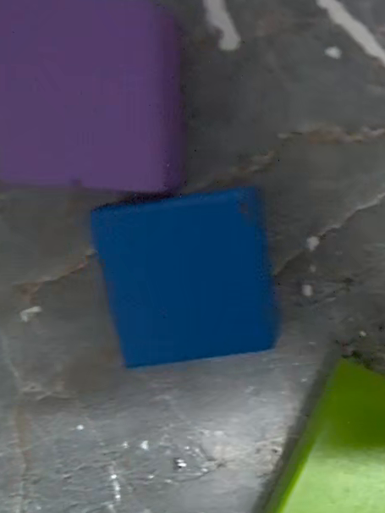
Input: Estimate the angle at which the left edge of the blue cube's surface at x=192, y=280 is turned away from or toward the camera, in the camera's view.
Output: 13 deg away
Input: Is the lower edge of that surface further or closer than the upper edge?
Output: further
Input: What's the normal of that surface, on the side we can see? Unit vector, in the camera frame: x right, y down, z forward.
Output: x=-0.22, y=0.21, z=-0.95
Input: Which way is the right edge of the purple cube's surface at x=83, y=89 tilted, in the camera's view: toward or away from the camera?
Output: toward
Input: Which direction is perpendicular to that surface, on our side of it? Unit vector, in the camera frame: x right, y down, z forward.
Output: x=-0.23, y=0.20, z=-0.95
